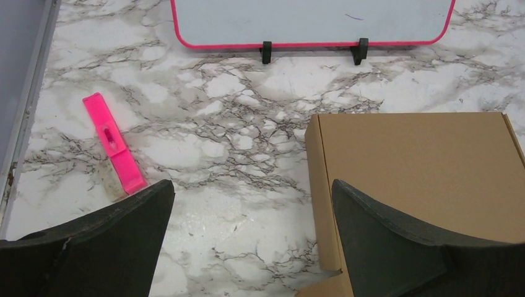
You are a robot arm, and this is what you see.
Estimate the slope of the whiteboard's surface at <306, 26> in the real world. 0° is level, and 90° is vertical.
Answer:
48°
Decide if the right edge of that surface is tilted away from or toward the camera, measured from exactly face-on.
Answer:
away
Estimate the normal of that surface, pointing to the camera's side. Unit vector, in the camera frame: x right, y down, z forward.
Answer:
x=0.08, y=0.47, z=-0.88
